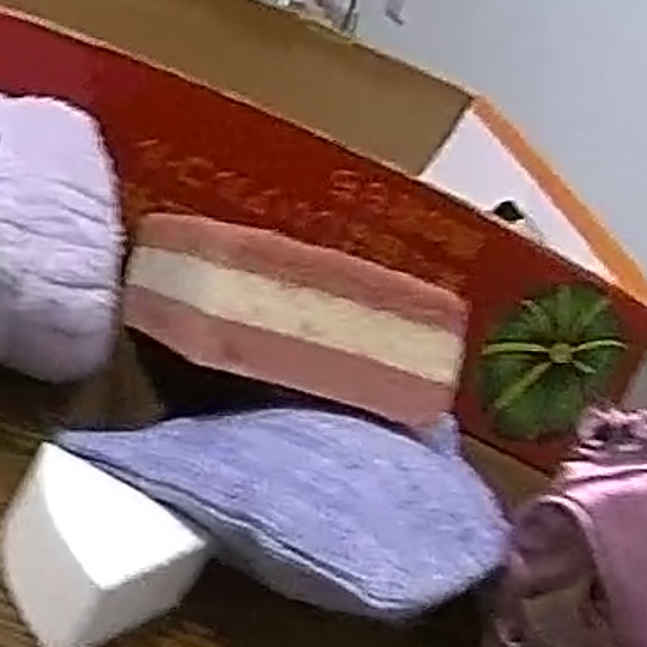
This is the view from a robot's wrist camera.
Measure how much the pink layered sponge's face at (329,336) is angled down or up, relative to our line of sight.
Down by 3°.
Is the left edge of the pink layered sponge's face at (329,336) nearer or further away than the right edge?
Nearer.
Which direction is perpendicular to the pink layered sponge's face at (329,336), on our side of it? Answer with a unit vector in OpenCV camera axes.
x=0.35, y=0.04, z=-0.93
